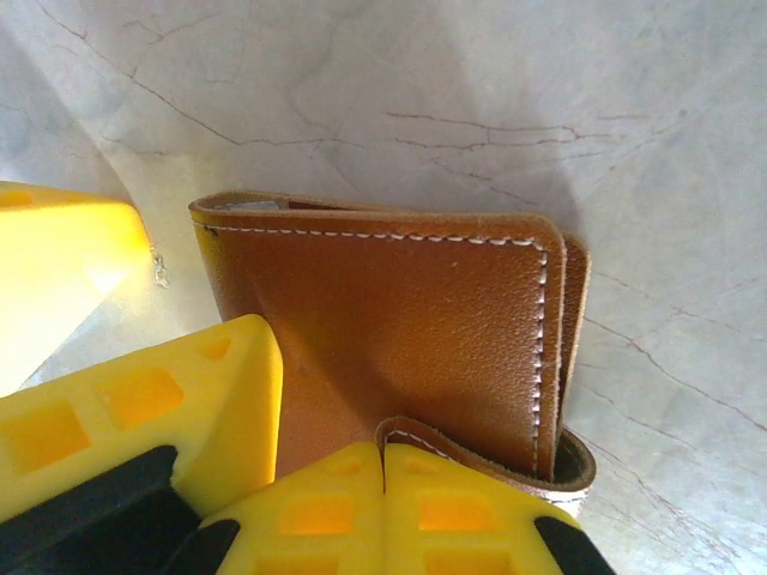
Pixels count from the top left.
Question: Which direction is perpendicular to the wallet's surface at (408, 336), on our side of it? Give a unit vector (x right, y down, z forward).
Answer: (-0.48, 0.46, -0.75)

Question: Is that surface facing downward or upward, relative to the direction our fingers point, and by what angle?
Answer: downward by 5°

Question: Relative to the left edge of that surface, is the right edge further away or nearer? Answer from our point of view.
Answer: nearer

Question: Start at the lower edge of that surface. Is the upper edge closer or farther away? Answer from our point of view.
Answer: closer

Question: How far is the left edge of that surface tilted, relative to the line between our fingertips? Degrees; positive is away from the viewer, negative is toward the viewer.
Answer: 29

